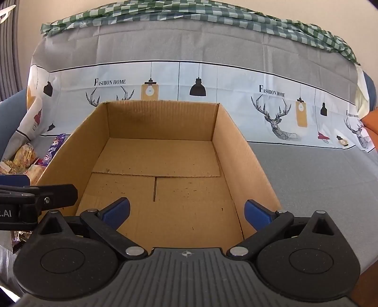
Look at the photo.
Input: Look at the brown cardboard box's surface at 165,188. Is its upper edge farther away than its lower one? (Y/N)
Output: Y
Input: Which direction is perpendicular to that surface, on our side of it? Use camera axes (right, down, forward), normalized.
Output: [0.06, -0.80, -0.59]
